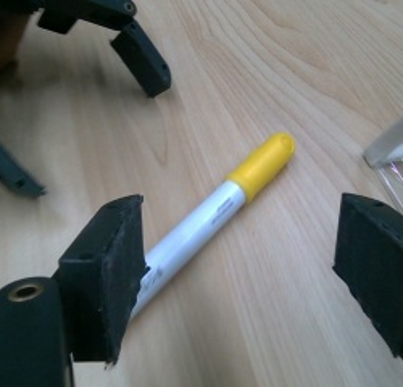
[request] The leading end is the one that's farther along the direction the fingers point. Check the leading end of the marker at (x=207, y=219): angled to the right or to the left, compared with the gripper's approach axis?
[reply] To the right
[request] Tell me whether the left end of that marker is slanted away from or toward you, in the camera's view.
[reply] Toward me
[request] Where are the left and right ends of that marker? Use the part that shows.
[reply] (x=120, y=305) and (x=291, y=136)
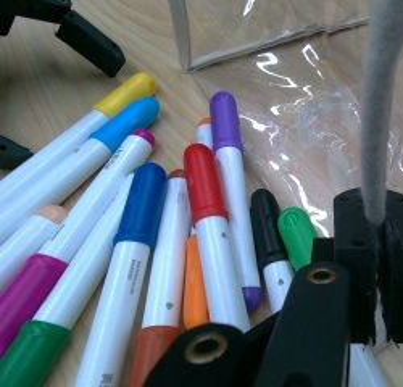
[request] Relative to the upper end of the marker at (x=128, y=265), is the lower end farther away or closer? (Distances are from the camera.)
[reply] Closer
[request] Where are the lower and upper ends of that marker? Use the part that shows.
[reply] (x=97, y=385) and (x=153, y=163)
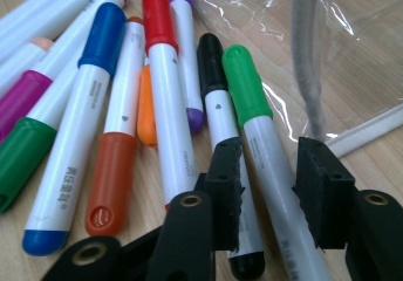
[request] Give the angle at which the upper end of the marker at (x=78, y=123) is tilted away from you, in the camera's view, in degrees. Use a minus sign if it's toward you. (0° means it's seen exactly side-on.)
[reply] 24
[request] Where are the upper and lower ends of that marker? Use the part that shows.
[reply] (x=115, y=4) and (x=38, y=254)
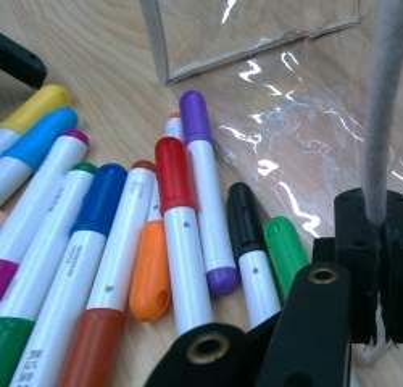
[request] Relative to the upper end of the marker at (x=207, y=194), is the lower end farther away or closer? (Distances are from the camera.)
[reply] Closer
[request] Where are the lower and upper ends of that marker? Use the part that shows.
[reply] (x=224, y=294) and (x=190, y=91)
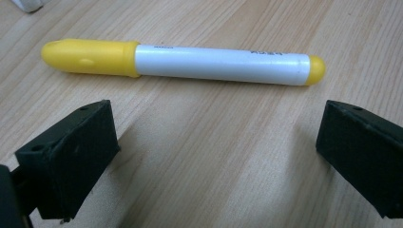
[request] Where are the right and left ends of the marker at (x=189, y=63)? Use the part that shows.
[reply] (x=324, y=73) and (x=41, y=53)
